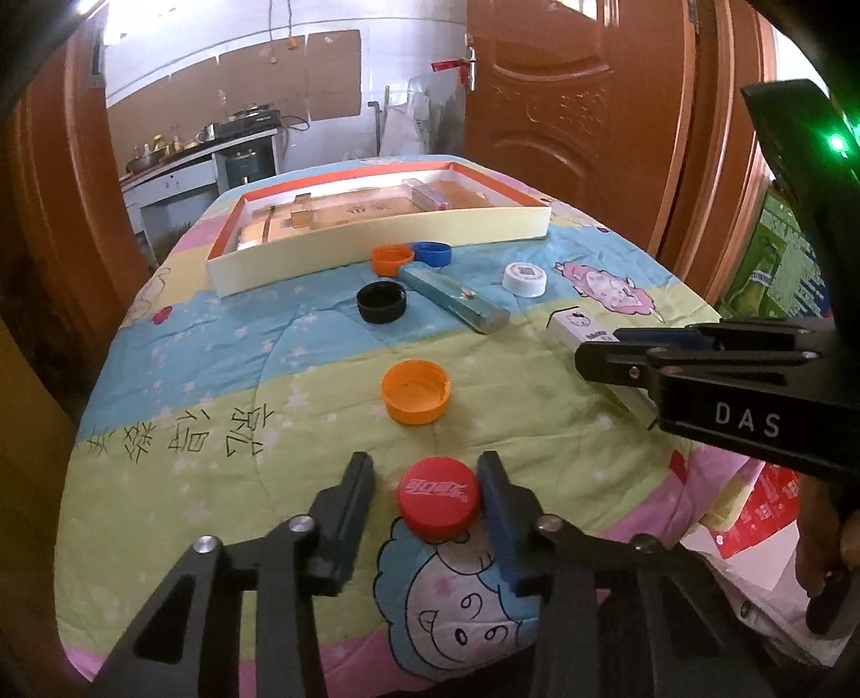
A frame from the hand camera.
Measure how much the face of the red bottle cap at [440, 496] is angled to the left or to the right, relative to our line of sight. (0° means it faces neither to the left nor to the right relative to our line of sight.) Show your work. Normal (right, down, forward): x=-0.02, y=-0.73, z=-0.69
Result: 0 degrees.
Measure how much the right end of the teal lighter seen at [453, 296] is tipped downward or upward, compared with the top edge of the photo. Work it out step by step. Ends: right [503, 329]; left [402, 266]
Result: Downward by 32 degrees.
